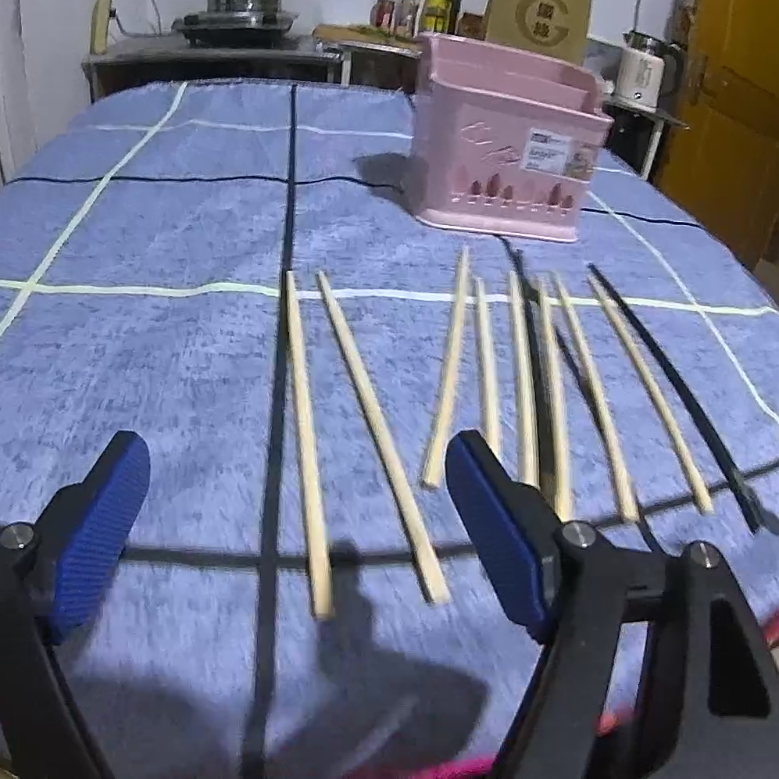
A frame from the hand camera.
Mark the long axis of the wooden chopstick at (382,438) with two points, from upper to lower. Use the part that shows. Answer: (319,271) and (441,603)
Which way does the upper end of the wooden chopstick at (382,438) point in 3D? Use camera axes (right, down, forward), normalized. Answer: x=-0.31, y=-0.74, z=0.60
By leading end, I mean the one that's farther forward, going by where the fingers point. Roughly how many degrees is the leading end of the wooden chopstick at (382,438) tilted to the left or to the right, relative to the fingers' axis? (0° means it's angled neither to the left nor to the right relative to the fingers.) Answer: 11 deg left
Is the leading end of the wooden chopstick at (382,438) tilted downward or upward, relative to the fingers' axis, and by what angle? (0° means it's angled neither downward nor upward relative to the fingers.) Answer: 24 deg up
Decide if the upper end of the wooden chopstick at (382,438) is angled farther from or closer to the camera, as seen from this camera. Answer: farther
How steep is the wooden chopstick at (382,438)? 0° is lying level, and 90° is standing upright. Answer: 0 deg
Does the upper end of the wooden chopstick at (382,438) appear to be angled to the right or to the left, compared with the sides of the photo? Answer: left
